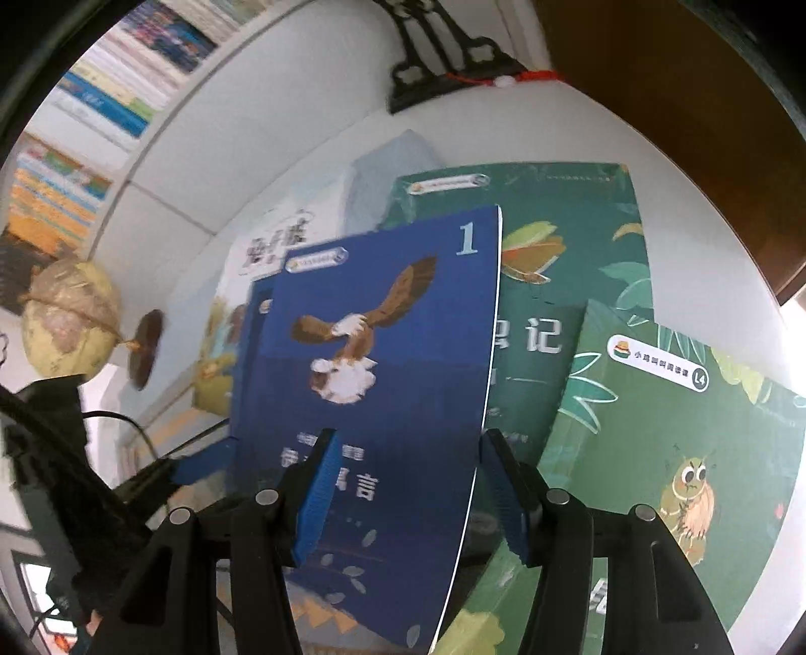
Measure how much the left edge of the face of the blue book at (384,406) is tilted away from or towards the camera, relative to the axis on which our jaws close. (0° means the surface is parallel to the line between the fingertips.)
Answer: away from the camera by 27 degrees
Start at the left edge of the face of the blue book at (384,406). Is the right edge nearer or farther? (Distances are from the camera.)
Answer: nearer
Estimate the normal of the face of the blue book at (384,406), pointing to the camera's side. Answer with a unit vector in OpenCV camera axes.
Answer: (-0.46, -0.31, -0.83)
